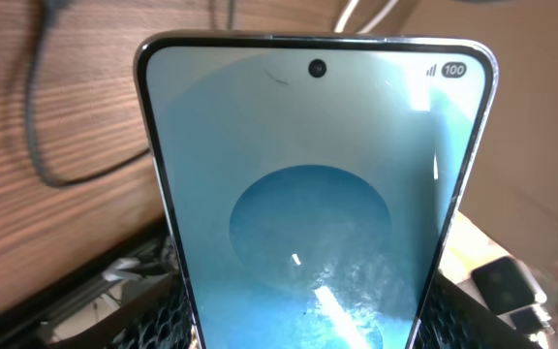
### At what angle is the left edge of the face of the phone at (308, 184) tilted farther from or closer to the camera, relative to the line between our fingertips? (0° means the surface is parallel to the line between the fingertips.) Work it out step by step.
Normal (right, down, forward): x=-0.07, y=0.44, z=-0.90
Line between the fingertips: x=1.00, y=0.01, z=-0.09
Result: Closer by 1 degree.

